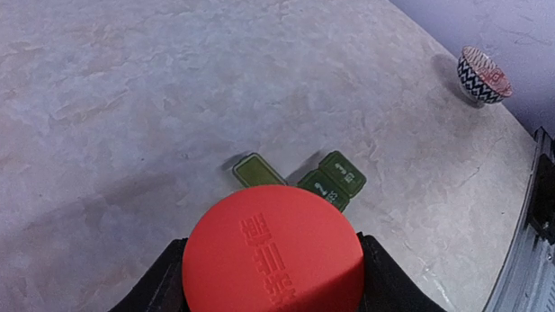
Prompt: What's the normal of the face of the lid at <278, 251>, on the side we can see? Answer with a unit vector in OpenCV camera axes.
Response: x=0.03, y=-0.47, z=-0.88

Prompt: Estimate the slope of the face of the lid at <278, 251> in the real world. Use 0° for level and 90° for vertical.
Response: 17 degrees

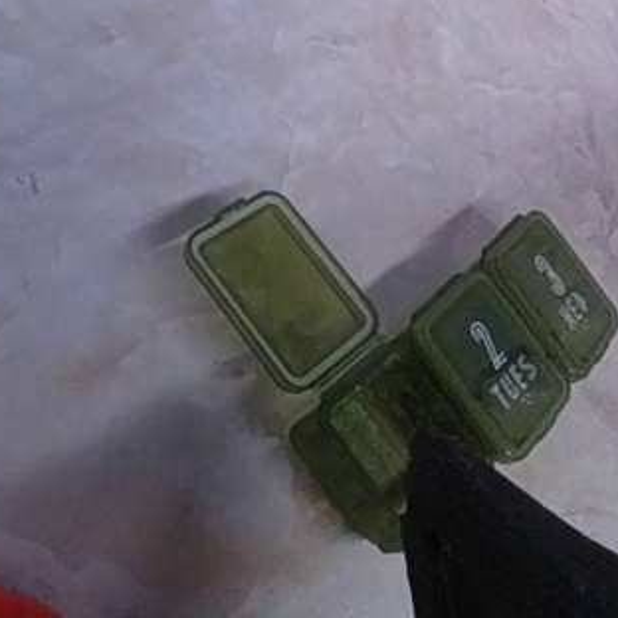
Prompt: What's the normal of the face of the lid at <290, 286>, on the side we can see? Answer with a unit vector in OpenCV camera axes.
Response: x=0.37, y=-0.33, z=-0.87

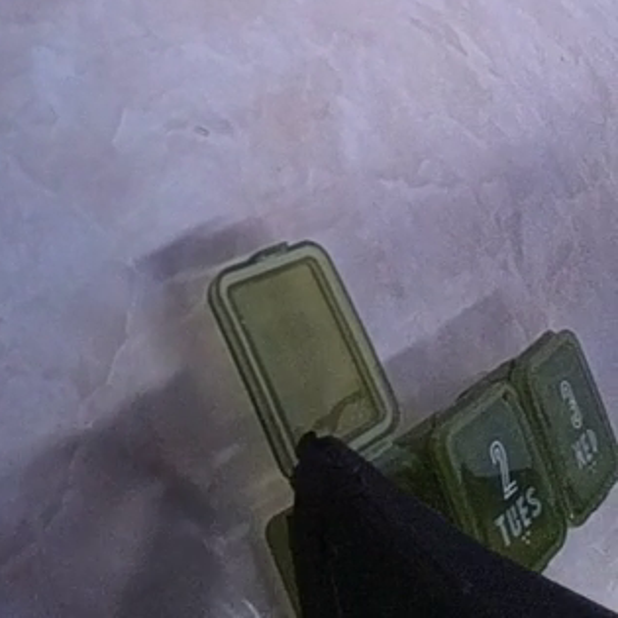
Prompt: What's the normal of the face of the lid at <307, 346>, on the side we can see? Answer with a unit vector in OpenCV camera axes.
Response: x=0.57, y=-0.24, z=-0.78

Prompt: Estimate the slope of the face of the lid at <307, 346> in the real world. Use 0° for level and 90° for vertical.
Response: 5 degrees

